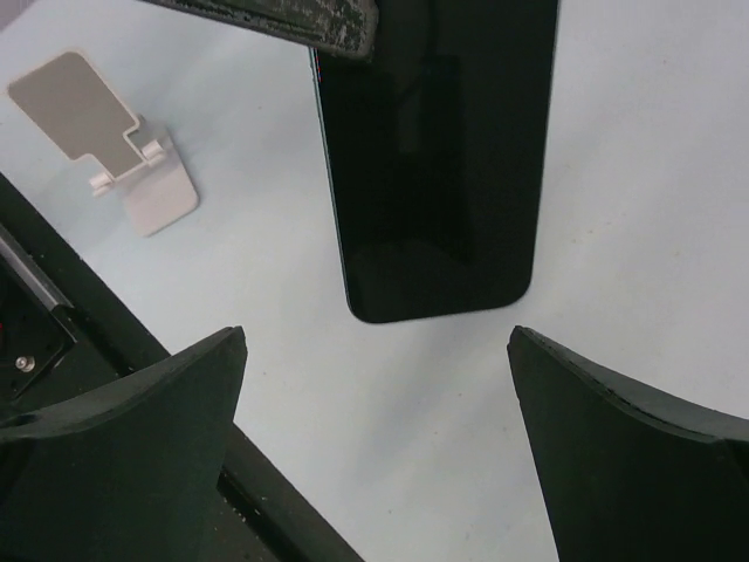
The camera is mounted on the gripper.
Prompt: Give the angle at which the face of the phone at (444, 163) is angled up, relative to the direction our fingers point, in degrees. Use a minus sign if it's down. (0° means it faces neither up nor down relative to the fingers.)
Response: 22

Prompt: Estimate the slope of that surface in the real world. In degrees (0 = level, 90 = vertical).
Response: 45 degrees

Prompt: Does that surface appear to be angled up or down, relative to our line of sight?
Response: down

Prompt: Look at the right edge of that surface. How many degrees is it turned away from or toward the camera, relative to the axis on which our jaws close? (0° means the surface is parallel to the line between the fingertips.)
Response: 4 degrees away

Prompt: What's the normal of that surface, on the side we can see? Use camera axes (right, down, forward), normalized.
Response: (0.05, 0.47, -0.88)

